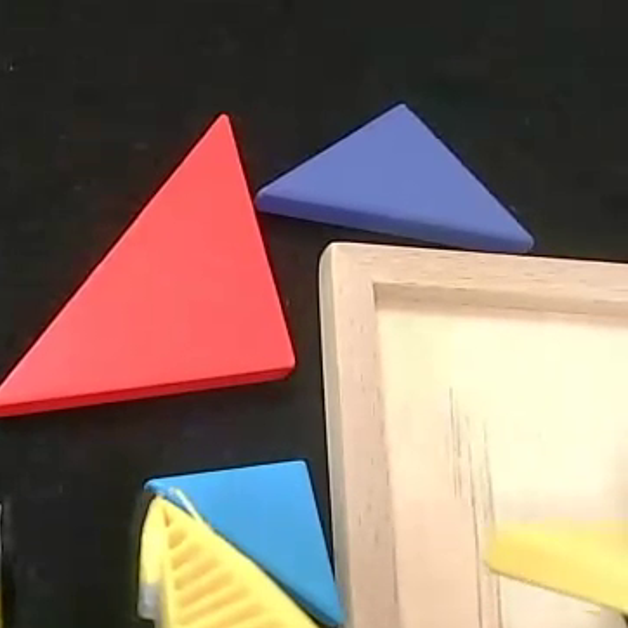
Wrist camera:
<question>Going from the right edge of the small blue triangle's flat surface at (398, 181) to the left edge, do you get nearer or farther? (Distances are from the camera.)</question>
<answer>nearer</answer>
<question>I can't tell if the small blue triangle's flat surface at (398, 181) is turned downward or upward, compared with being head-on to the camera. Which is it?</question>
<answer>up</answer>
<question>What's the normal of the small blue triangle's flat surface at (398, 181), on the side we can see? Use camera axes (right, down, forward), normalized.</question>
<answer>[0.34, -0.43, -0.83]</answer>
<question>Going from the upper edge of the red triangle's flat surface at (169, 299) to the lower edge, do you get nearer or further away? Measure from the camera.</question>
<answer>nearer</answer>
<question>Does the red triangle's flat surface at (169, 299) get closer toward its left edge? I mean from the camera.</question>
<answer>yes</answer>
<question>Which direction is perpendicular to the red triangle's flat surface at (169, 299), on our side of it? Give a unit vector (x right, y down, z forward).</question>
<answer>[0.34, -0.39, -0.86]</answer>
